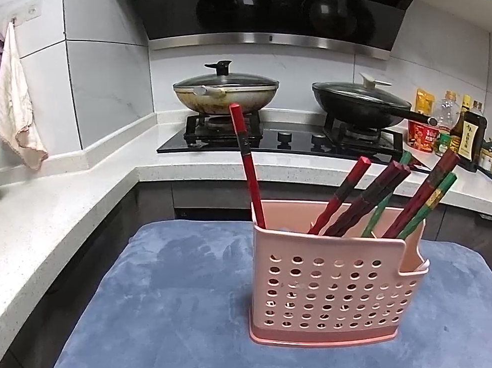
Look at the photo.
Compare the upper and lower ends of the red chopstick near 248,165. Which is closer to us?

The upper end

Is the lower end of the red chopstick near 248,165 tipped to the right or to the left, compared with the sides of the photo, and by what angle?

13° to the right

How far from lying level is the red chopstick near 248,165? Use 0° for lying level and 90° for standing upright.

77°

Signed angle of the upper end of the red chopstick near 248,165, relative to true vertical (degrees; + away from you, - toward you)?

-7

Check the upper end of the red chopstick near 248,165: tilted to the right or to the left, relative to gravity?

To the left

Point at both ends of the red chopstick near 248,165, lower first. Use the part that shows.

262,229 and 233,103

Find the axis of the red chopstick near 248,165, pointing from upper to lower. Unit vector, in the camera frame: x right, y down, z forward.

(0.19, 0.85, 0.48)

